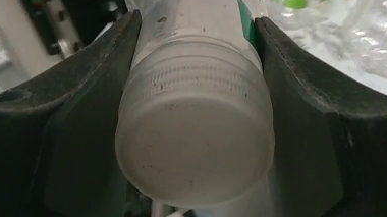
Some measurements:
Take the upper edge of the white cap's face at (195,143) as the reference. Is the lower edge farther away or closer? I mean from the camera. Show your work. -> Normal (right, down, forward): (-0.01, 0.62, -0.78)
Result: farther away
